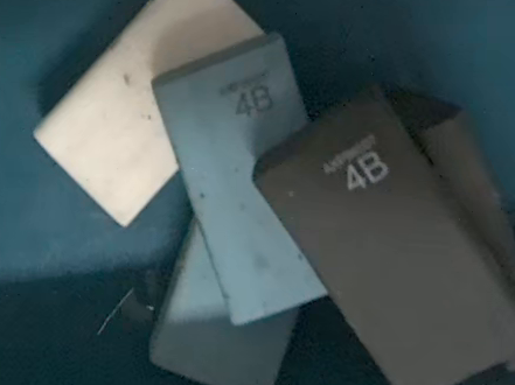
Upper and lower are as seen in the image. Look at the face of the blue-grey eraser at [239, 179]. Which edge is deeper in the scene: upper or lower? lower
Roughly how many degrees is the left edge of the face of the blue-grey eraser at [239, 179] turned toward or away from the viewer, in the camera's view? 7° toward
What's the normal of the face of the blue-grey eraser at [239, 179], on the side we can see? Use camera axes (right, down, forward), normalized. x=0.13, y=0.34, z=-0.93
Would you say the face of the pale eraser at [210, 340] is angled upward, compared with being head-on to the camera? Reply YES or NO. NO
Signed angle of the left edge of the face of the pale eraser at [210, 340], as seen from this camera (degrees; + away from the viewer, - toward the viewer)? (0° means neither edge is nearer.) -3
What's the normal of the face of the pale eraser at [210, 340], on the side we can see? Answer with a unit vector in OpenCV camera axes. x=0.11, y=0.40, z=-0.91
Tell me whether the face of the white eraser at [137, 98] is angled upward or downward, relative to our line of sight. down
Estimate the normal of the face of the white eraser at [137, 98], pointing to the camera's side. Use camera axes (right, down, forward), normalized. x=0.09, y=0.32, z=-0.94
